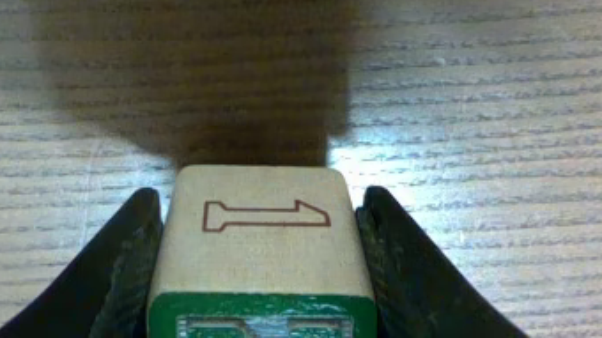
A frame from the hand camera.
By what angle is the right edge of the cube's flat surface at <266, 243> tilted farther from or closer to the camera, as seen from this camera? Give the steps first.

Normal (right, down, forward): [0.07, -0.80, -0.60]
Result: 4° farther

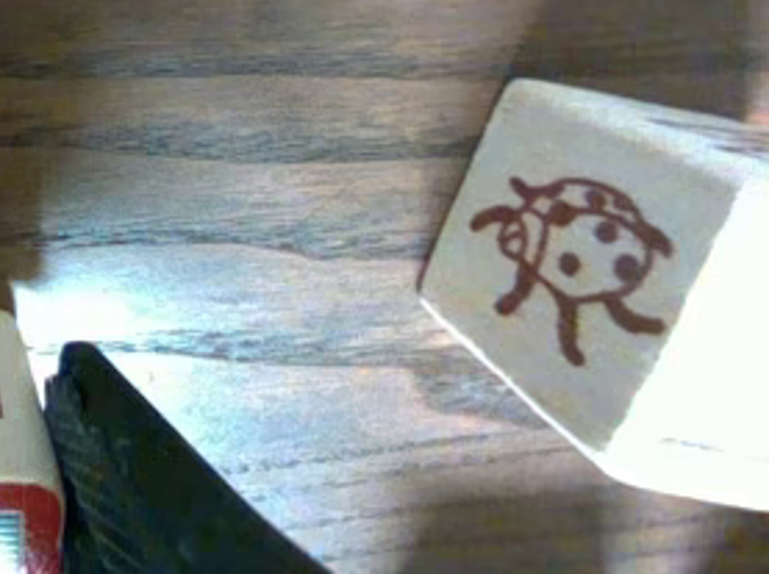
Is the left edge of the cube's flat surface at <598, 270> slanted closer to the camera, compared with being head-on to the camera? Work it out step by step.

Normal (right, down, forward): [-0.81, -0.13, -0.58]
Result: nope

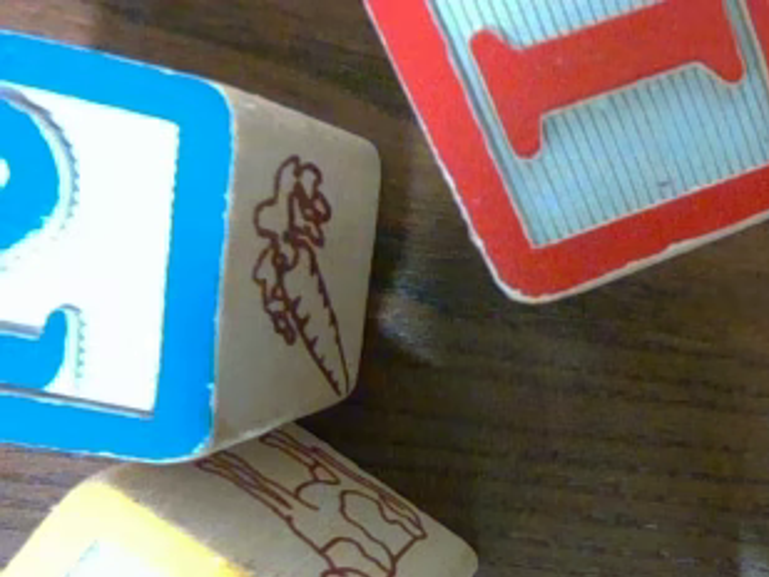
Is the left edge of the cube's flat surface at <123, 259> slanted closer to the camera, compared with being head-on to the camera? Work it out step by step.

Normal (right, down, forward): [-0.31, 0.03, -0.95]
Result: nope

